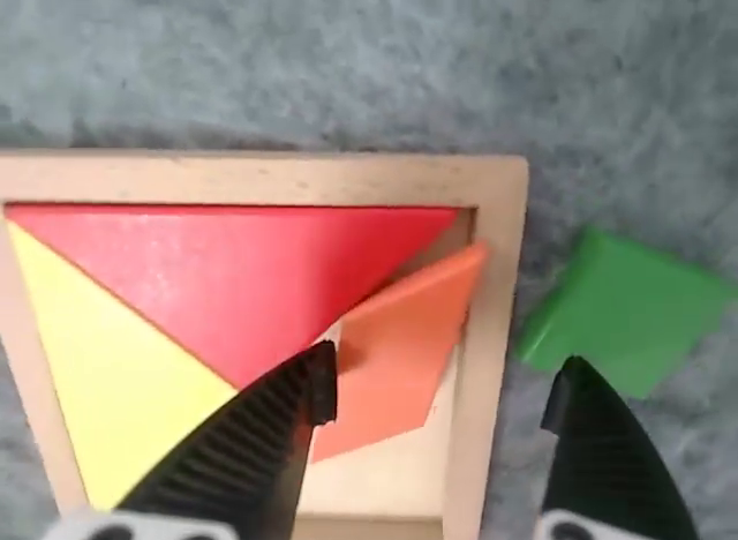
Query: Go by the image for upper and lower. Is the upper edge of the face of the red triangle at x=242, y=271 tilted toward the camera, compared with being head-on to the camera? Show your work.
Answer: Normal (right, down, forward): [-0.04, 0.38, -0.93]
Result: Yes.
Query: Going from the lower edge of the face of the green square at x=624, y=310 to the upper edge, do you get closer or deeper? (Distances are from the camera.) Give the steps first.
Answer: Normal (right, down, forward): [-0.07, 0.42, -0.90]
Result: Closer.
